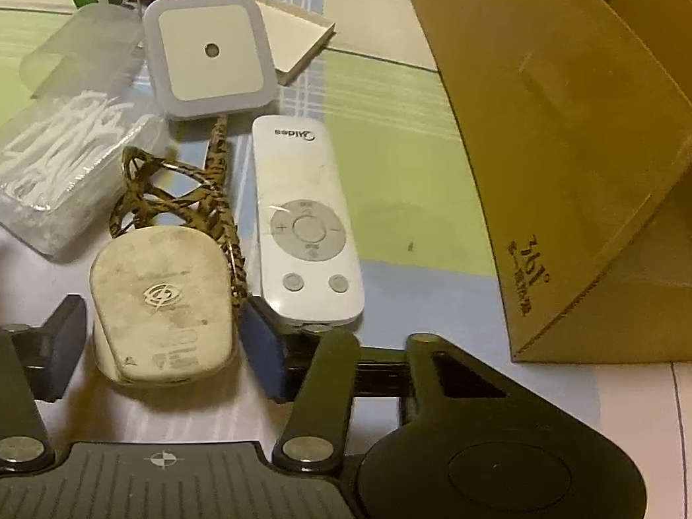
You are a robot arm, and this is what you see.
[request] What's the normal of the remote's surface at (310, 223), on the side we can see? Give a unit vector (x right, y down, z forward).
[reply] (0.27, -0.58, -0.77)
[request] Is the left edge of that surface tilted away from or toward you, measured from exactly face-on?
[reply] toward me
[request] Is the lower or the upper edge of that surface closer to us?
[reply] the lower edge
